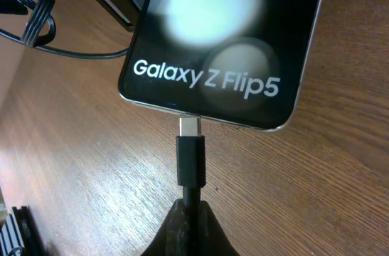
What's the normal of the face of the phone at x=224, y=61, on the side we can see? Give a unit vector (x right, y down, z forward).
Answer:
(-0.31, -0.16, -0.94)
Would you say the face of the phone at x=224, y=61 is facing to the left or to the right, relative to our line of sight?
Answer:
To the left.
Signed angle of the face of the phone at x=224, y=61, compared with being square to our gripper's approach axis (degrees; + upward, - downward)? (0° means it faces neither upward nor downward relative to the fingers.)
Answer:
34
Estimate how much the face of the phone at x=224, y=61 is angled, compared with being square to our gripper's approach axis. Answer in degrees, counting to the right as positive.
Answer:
-21
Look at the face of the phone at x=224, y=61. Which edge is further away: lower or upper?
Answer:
The upper edge.
